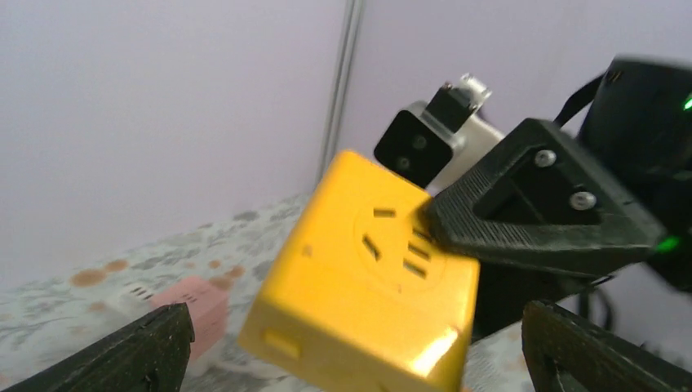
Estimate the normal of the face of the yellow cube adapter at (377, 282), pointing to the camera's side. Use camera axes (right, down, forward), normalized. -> (0.29, -0.55, -0.79)
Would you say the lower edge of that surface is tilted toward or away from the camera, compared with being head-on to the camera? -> toward
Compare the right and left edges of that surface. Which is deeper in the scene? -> right
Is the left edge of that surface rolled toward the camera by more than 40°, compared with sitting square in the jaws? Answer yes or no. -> no
